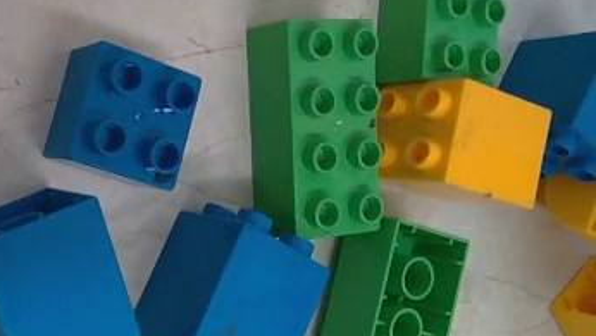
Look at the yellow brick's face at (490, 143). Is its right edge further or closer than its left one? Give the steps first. Normal (right, down, forward): (0.64, 0.04, -0.77)
Result: Further.
